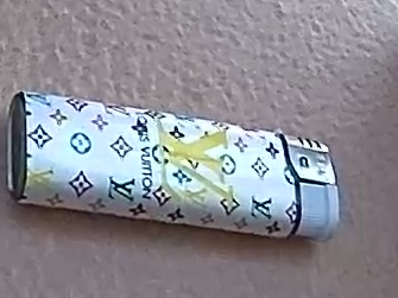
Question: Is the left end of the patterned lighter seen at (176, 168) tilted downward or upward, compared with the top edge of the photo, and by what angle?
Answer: up by 10°

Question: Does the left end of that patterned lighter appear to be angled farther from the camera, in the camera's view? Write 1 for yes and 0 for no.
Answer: 0

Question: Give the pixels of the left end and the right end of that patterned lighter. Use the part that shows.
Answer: (6, 142) and (341, 198)

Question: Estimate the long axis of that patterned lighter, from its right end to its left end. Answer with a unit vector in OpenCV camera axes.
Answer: x=-0.87, y=-0.13, z=-0.47

